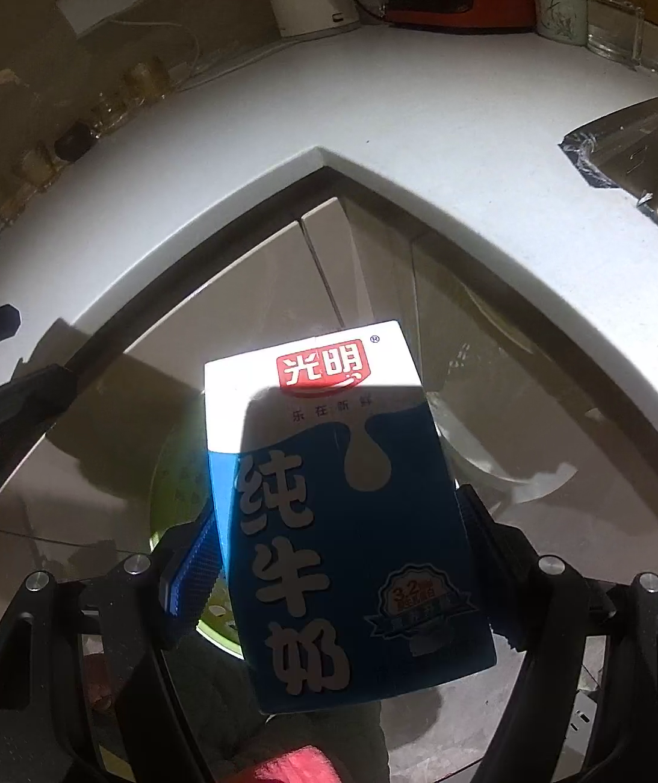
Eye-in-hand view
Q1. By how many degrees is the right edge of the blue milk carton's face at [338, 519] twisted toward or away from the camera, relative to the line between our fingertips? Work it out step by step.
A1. Normal (right, down, forward): x=-0.09, y=-0.44, z=-0.89
Line between the fingertips: x=1.00, y=0.00, z=-0.04
Result: toward by 4 deg

